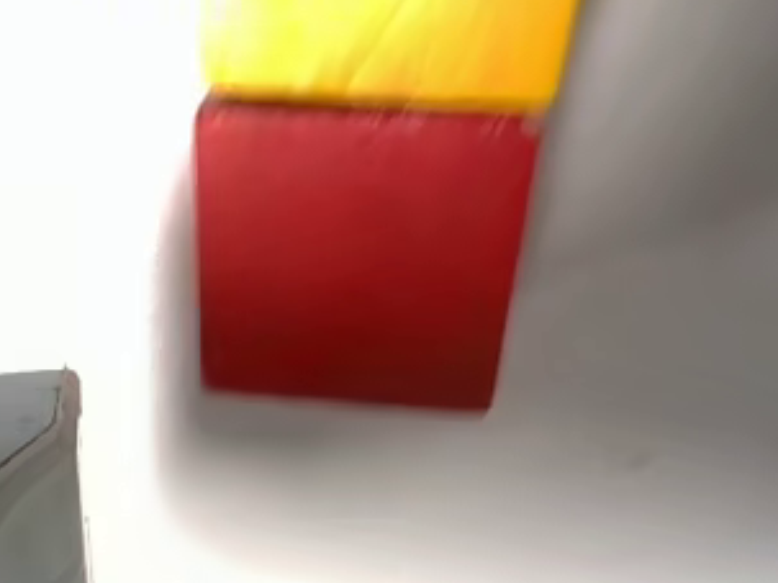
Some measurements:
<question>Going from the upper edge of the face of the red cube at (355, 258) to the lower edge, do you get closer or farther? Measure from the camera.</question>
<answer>farther</answer>
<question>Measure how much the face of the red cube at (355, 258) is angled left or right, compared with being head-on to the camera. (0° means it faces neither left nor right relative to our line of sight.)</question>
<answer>left by 5 degrees</answer>
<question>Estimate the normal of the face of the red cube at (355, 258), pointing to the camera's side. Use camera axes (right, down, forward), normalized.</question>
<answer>[-0.05, 0.39, -0.92]</answer>
